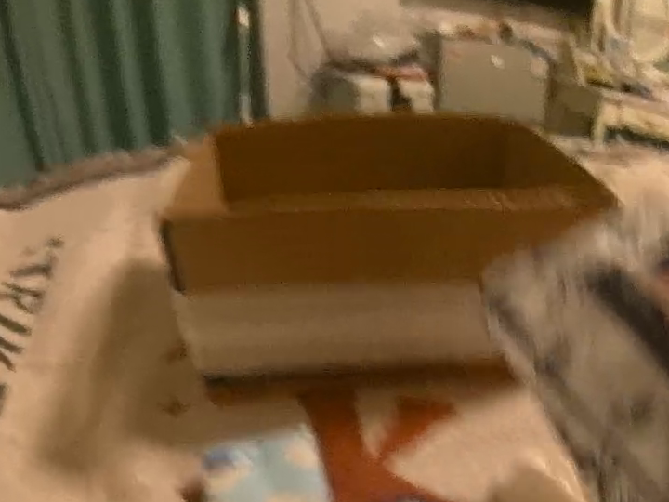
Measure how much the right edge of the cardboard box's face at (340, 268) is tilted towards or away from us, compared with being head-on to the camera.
Away from us by 4 degrees.
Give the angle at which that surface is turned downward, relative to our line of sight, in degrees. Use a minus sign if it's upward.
25
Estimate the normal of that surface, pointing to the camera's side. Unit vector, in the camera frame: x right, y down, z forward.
x=0.05, y=0.39, z=-0.92
